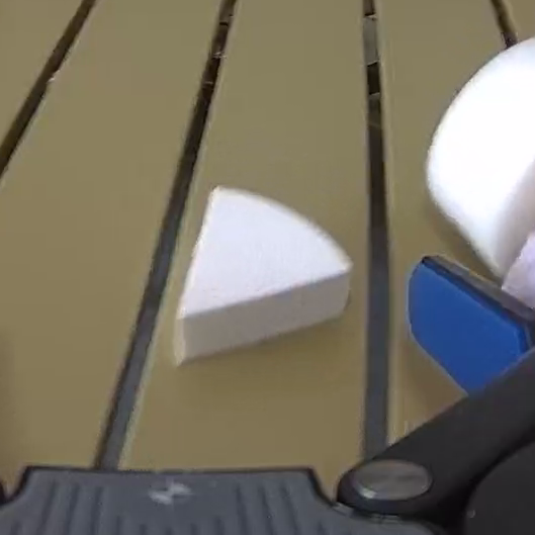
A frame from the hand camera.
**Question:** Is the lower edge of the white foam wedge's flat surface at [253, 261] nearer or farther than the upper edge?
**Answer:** nearer

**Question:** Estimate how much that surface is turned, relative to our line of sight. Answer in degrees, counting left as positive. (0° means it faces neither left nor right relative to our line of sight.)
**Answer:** -2

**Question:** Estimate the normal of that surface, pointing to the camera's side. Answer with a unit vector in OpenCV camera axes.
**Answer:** x=0.03, y=-0.62, z=-0.78

